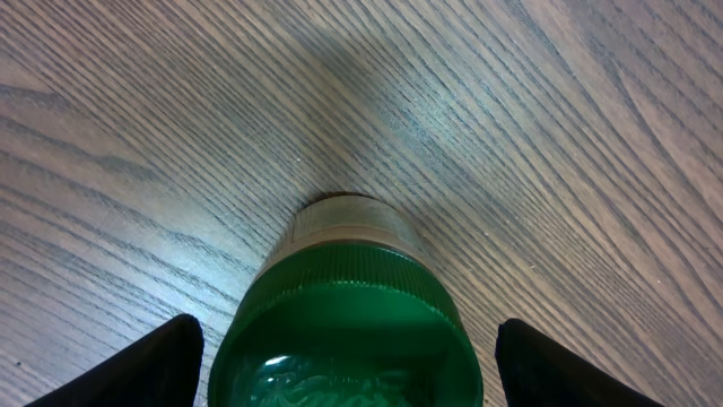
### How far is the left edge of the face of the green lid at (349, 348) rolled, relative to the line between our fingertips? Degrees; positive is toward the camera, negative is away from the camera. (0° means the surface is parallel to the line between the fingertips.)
3

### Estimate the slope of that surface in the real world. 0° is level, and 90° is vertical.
3 degrees

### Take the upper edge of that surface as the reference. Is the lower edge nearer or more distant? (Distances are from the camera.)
more distant

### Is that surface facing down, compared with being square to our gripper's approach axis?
no

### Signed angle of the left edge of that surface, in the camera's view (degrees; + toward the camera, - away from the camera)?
2

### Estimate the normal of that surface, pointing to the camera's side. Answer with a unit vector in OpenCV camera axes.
[0.06, 0.20, -0.98]

